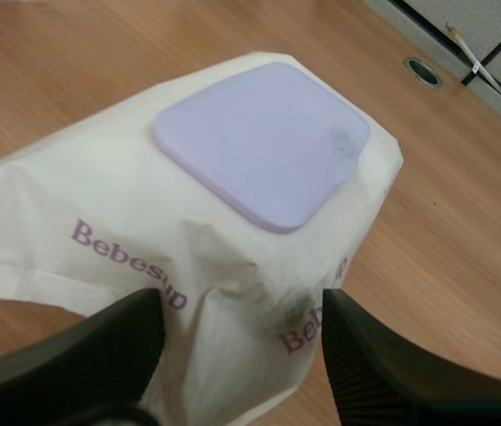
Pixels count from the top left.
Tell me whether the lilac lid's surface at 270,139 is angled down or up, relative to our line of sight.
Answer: Up.
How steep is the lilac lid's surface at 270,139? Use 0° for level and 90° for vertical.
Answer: 2°.
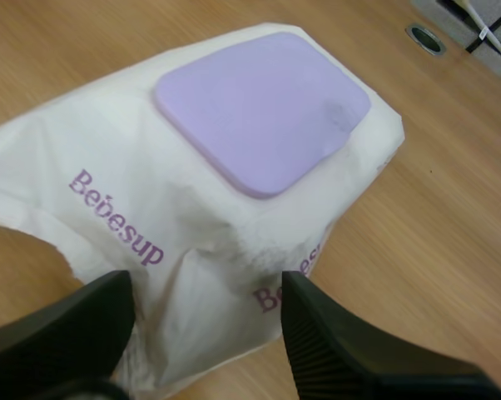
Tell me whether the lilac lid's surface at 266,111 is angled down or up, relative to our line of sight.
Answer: Up.
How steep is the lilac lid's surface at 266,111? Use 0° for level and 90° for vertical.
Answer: 2°.
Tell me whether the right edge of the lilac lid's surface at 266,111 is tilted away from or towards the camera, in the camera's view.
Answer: Away from the camera.
